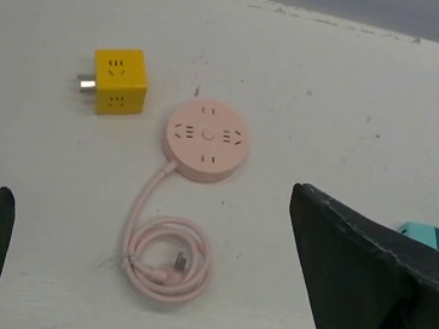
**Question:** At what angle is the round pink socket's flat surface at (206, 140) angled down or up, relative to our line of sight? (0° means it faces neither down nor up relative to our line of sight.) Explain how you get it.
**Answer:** Normal (right, down, forward): (0.22, -0.40, -0.89)
Result: 27 deg up

